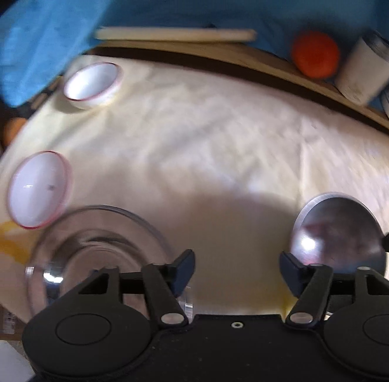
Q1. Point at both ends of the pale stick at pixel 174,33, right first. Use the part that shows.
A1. 254,42 and 94,40

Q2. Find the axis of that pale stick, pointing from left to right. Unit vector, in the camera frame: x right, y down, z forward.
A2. [1.00, 0.06, -0.01]

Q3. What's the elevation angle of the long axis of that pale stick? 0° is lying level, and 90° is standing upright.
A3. 1°

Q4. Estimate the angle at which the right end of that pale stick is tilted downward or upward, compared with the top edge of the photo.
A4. down by 1°

